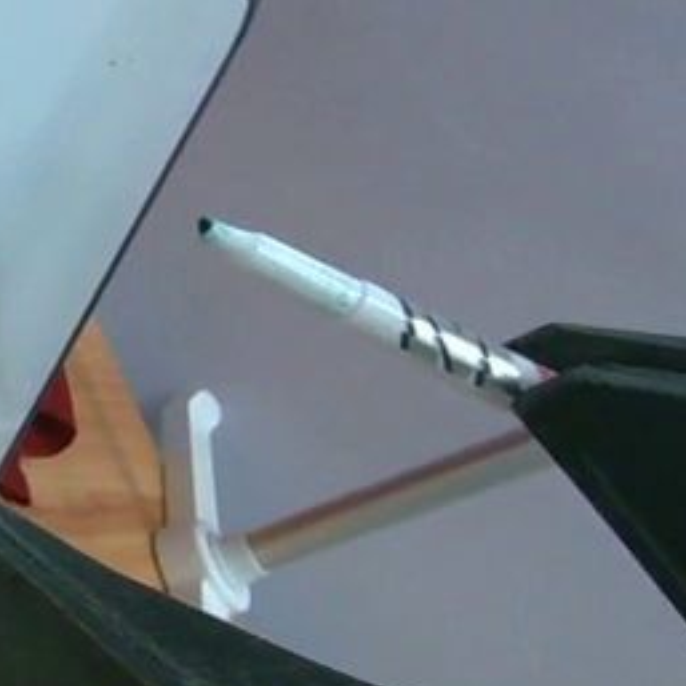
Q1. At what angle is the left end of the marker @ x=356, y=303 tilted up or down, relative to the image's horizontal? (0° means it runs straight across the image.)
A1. 27 degrees up

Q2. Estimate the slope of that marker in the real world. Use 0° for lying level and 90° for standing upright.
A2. 29 degrees

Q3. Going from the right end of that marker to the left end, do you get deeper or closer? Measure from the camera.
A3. closer

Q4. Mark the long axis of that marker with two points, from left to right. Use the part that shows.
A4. x=198, y=223 and x=537, y=393

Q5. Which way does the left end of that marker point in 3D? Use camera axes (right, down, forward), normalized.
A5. (-0.81, -0.48, -0.33)

